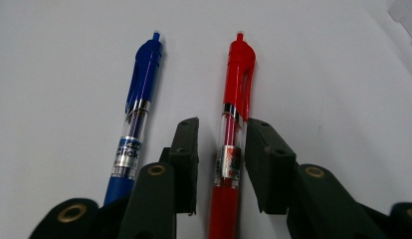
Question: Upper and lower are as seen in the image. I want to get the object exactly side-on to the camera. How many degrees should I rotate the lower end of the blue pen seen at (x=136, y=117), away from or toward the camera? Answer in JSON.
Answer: {"turn": "away", "degrees": 25}

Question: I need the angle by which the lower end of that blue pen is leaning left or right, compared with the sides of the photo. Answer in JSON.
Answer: {"direction": "left", "degrees": 12}

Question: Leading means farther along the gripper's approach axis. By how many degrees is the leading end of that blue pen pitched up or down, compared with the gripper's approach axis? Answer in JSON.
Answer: {"direction": "up", "degrees": 48}

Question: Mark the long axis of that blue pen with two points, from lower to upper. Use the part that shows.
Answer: (x=117, y=205) and (x=154, y=31)

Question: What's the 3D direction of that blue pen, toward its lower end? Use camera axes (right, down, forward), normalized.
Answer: [-0.06, 0.91, -0.40]

